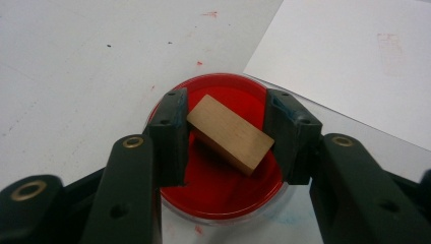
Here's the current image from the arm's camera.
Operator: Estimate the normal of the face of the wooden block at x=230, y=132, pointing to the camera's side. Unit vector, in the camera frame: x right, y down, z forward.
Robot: [0.03, -0.43, -0.90]
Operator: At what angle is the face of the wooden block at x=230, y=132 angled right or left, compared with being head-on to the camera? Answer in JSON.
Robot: {"direction": "right", "degrees": 6}
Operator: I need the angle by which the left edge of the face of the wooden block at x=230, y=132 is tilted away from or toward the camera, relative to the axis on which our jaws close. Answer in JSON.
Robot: {"direction": "toward", "degrees": 2}
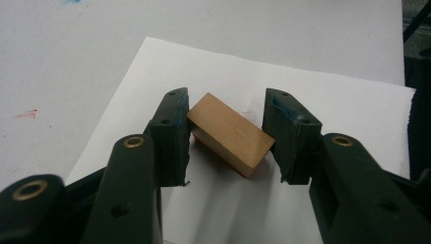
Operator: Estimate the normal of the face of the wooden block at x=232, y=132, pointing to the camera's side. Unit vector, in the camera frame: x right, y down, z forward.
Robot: [0.18, -0.39, -0.90]
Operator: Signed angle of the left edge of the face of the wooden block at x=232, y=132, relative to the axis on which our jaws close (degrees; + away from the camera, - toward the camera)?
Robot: -10
